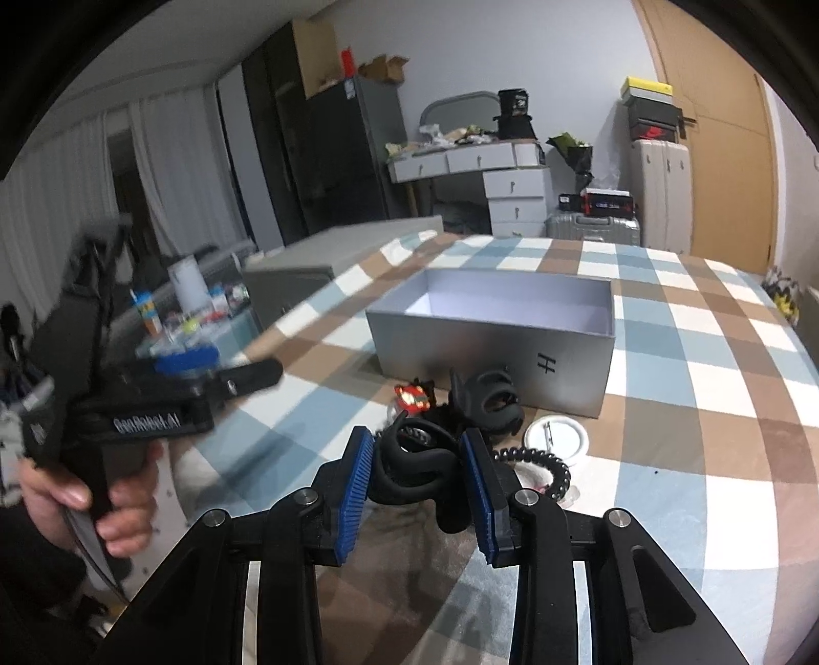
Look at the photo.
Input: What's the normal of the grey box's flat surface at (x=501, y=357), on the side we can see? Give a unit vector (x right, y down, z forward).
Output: (-0.51, 0.47, -0.72)
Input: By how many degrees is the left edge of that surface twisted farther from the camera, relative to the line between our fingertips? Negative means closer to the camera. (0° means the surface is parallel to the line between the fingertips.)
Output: 30
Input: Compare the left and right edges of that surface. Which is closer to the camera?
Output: Right
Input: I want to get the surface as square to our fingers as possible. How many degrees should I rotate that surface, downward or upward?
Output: Turn it 22 degrees up
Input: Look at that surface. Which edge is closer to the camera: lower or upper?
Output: Upper
